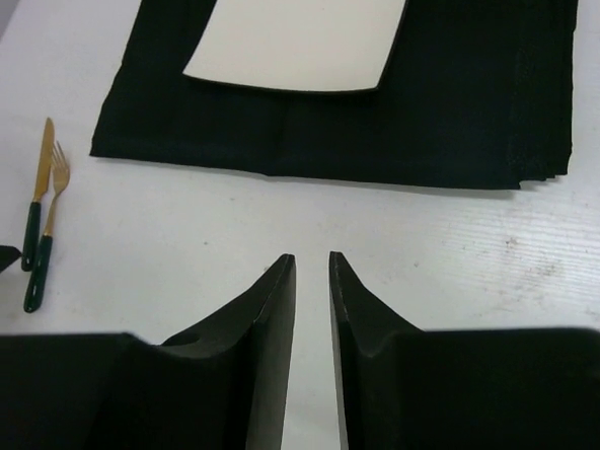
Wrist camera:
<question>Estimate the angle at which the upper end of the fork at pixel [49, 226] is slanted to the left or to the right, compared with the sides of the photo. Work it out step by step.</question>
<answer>Ends: upper [67, 144]; lower [31, 312]
Result: 12 degrees right.</answer>
